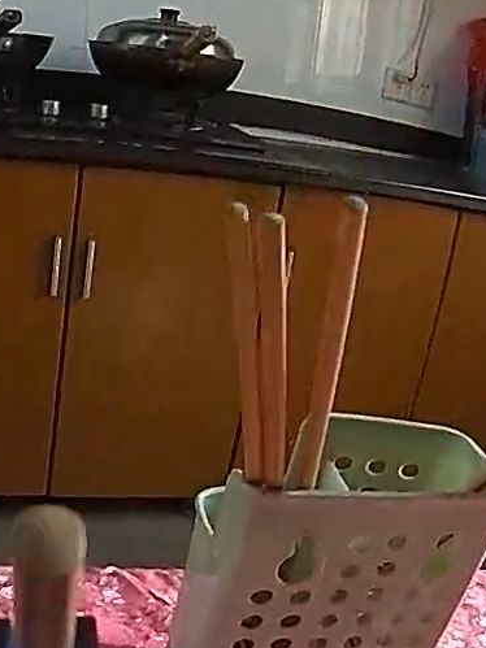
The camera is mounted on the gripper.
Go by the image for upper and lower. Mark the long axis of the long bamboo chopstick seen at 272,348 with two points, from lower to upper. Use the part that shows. 273,485 and 266,212
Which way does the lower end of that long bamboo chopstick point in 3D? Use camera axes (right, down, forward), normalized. x=0.04, y=0.73, z=0.68
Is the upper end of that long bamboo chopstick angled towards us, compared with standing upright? yep
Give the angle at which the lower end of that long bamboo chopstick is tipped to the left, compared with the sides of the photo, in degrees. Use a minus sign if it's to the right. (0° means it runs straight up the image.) -2
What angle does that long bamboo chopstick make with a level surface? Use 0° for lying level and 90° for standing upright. 62°
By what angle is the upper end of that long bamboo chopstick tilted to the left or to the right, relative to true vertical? left by 11°
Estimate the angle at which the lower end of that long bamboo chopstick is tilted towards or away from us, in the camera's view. away by 46°
